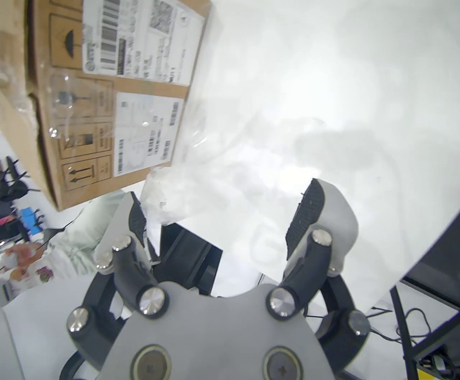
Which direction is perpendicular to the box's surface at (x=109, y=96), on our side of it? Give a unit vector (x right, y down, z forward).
(0.80, 0.56, -0.22)

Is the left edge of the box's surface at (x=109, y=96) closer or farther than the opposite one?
closer

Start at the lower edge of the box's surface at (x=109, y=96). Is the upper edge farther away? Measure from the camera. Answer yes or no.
no

